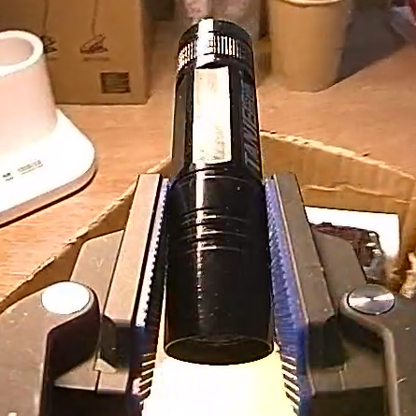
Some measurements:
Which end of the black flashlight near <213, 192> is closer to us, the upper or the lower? the lower end
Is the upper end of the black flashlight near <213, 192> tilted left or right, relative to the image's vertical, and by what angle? 1 degree right
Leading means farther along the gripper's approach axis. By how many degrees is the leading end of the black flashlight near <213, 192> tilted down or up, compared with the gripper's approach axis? 28 degrees up
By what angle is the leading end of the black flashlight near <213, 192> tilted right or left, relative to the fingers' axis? 1 degree right
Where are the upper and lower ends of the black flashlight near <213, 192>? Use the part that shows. <216, 19> and <210, 363>
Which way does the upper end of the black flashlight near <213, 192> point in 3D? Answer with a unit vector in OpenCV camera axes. (0.02, -0.86, 0.51)
